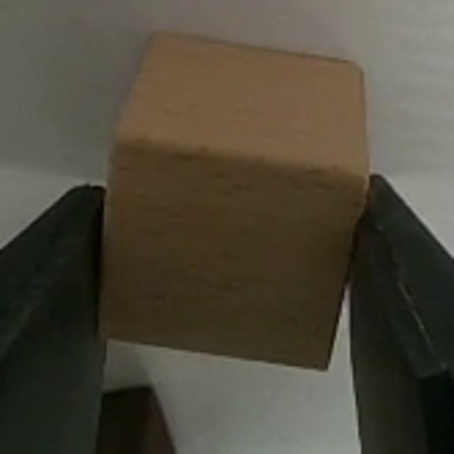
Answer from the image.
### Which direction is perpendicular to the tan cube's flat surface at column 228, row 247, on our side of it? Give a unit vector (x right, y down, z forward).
[-0.08, 0.56, -0.82]

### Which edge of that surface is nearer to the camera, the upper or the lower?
upper

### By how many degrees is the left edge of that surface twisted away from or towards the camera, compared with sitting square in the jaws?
away by 3°

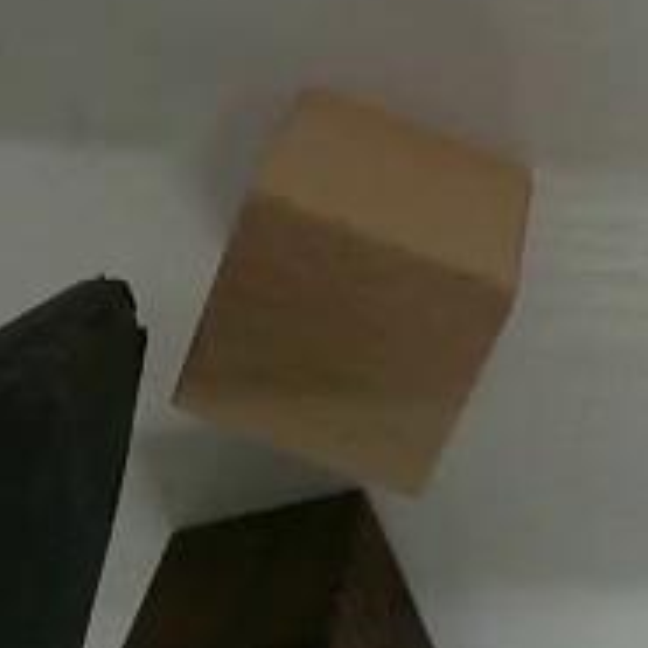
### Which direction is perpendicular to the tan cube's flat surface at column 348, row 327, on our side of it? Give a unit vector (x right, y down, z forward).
[-0.17, 0.40, -0.90]

